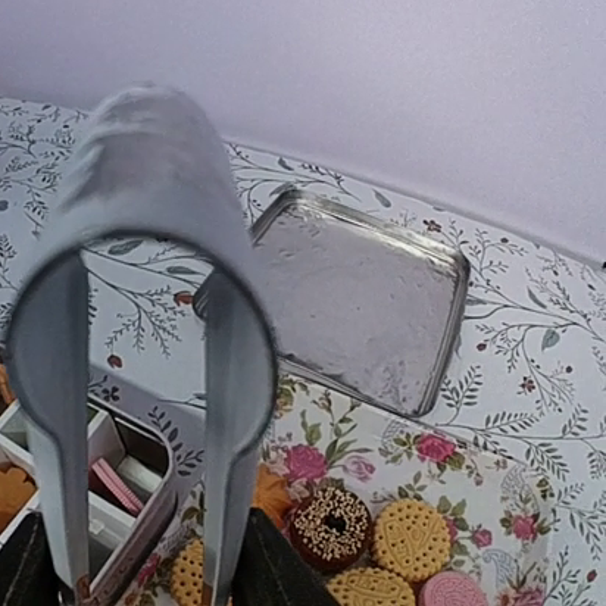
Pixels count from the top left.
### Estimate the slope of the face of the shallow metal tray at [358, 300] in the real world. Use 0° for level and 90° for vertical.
2 degrees

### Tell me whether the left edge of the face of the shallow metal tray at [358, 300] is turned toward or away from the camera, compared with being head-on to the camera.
toward

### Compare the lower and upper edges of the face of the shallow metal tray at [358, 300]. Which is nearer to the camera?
lower

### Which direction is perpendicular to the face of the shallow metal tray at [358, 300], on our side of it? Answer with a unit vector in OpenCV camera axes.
x=0.13, y=-0.68, z=-0.72

